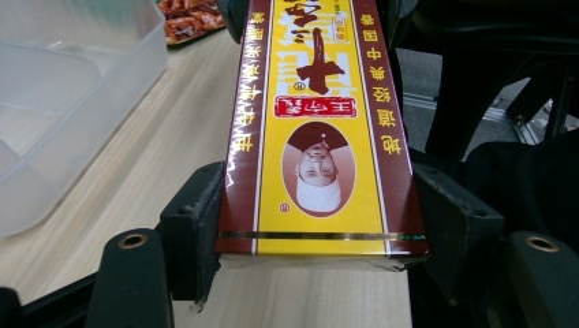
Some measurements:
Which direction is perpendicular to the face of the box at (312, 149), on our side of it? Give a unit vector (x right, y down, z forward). x=-0.01, y=-0.46, z=-0.89
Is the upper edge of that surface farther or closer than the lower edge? Farther
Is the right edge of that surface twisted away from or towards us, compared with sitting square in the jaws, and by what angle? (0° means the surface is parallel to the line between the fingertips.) 0 deg
